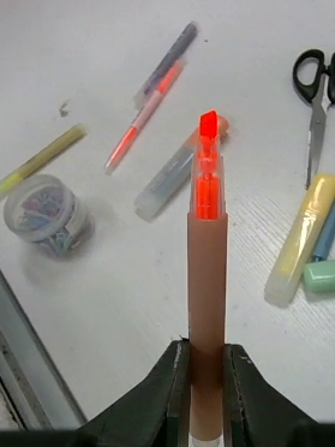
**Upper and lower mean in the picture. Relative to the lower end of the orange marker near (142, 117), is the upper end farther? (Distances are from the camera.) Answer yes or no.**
yes

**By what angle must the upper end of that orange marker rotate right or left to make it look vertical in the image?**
turn it left by 34 deg

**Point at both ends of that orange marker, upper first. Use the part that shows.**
(181, 60) and (105, 172)

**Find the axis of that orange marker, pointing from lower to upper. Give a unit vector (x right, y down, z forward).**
(0.49, -0.80, 0.34)

